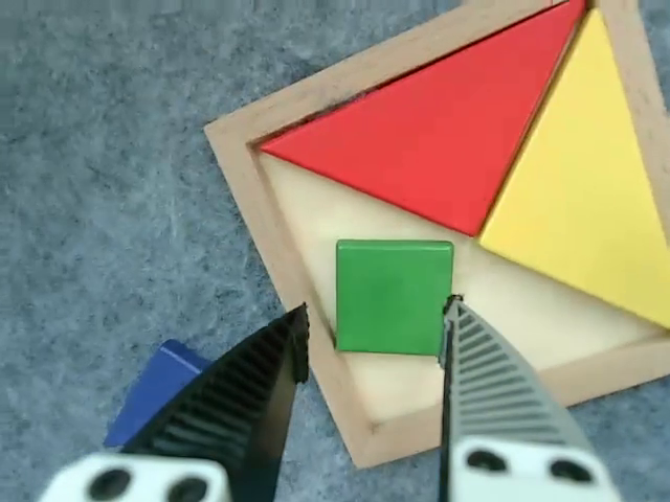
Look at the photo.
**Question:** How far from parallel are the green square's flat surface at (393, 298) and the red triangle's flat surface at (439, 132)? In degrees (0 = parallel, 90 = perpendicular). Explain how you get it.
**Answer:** Normal (right, down, forward): [-0.14, 0.20, -0.97]
Other normal: [-0.10, 0.20, -0.97]
Result: 2°

